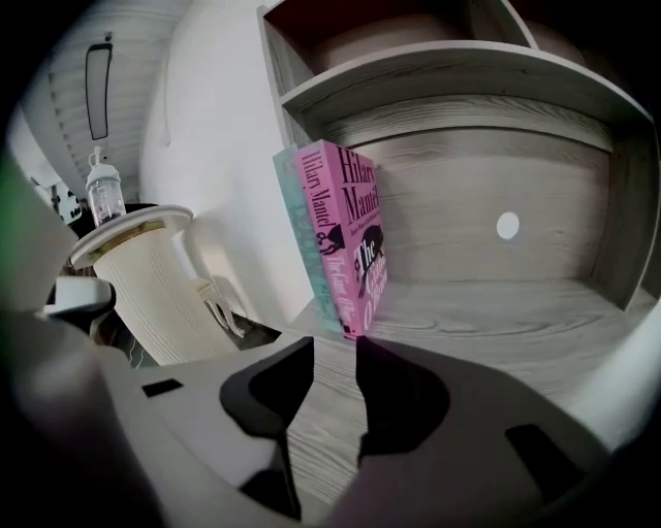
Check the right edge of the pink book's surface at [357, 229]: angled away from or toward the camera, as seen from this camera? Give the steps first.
Normal (right, down, forward): [0.85, 0.03, -0.53]
Result: Away
